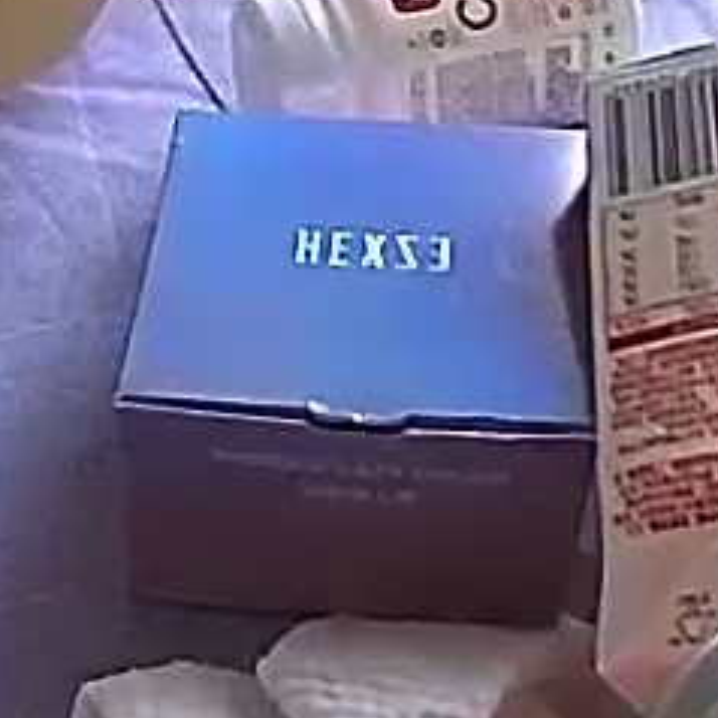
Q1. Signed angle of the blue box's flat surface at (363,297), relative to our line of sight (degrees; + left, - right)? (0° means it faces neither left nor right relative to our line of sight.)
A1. -4

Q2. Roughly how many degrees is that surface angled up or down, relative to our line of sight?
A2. 45 degrees up.

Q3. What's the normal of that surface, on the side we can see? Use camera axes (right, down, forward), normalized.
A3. [0.05, -0.68, -0.73]

